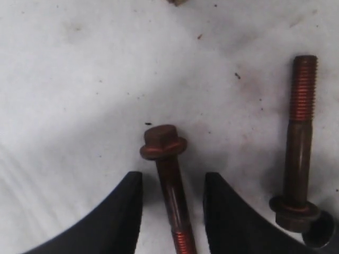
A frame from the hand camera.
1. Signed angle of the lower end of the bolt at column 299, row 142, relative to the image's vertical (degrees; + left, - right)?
5
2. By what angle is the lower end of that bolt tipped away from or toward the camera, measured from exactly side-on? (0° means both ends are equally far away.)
away by 13°
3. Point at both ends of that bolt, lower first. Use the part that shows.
column 292, row 231 and column 306, row 56
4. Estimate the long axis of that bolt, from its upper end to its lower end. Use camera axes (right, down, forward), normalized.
[-0.01, 0.98, 0.17]
